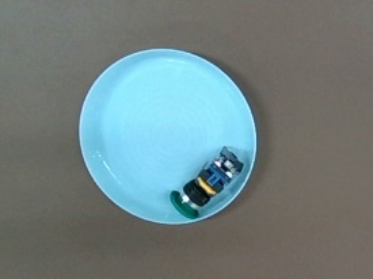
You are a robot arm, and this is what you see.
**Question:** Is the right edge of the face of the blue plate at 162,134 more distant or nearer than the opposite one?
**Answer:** Nearer.

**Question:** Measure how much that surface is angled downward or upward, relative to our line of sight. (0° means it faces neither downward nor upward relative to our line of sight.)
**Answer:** 10° downward.

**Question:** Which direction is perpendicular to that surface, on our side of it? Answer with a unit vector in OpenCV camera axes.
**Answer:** x=-0.24, y=0.18, z=-0.95

